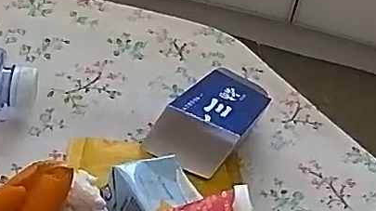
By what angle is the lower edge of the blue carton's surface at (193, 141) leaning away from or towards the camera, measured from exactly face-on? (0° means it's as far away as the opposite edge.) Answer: Away by 16°.
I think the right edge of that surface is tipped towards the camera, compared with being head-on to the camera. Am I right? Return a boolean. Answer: True
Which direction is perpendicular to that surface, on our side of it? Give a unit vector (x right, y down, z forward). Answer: x=-0.22, y=0.21, z=-0.95
